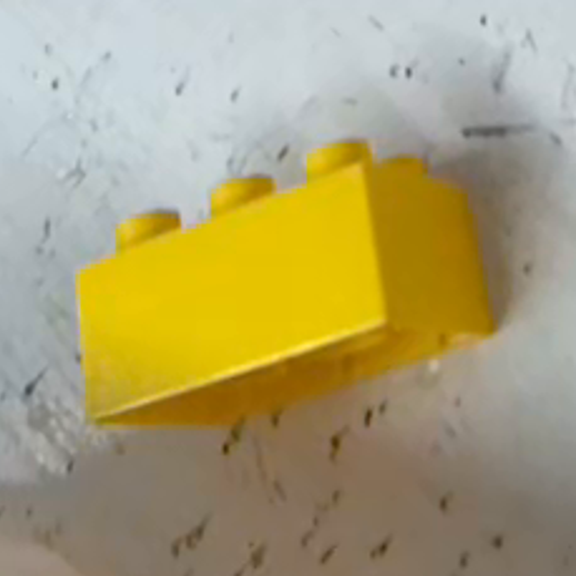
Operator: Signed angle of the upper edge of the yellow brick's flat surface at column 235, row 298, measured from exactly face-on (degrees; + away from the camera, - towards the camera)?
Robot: 4
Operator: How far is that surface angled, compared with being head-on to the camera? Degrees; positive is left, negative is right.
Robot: 33
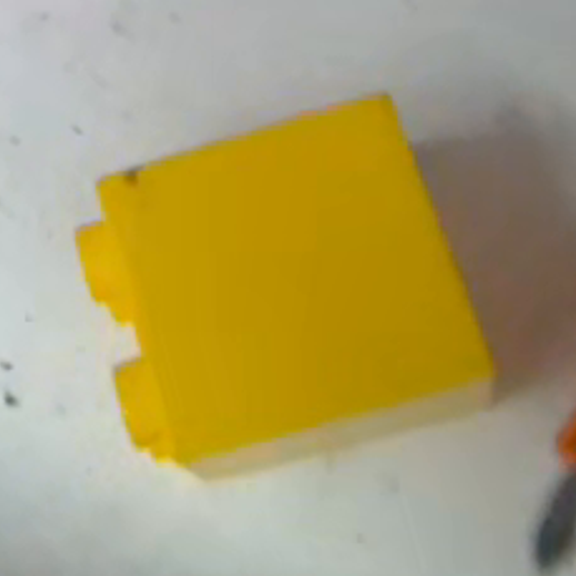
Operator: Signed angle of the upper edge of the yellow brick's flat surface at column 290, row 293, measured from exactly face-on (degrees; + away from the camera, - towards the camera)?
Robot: 8
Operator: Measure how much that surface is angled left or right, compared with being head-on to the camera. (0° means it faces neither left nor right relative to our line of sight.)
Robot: 4 degrees left
